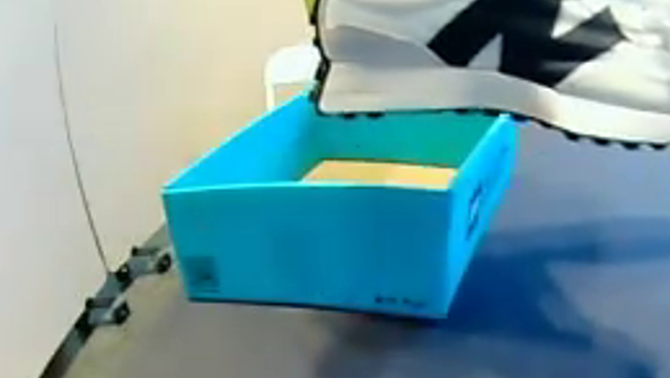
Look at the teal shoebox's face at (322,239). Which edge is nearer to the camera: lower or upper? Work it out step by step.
Normal (right, down, forward): x=-0.38, y=0.43, z=-0.82
Result: upper

